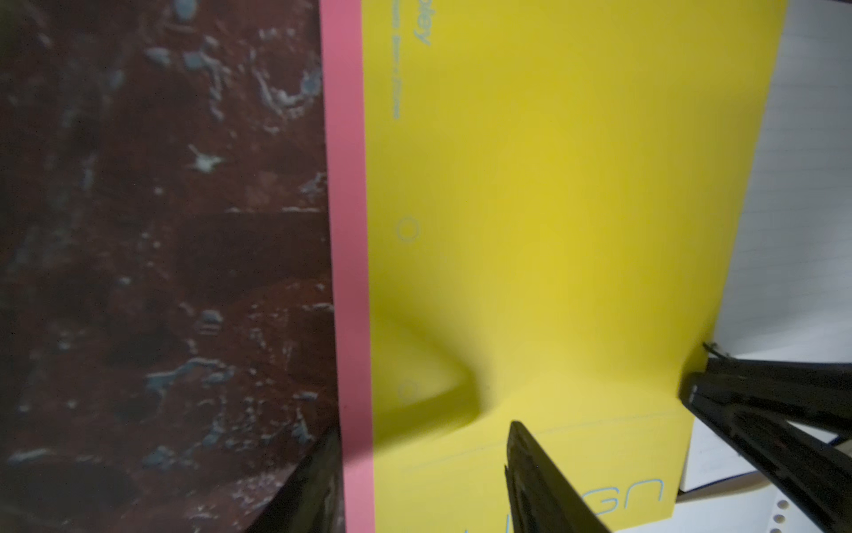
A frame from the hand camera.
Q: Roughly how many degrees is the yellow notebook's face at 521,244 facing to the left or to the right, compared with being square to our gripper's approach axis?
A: 13 deg to the right.
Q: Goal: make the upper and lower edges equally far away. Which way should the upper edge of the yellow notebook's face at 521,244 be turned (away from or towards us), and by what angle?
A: Turn it 11 deg away from us.
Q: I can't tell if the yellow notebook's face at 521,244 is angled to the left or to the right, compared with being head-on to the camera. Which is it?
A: To the right.
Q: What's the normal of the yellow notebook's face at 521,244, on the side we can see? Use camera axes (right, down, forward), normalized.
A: x=0.22, y=0.22, z=-0.95
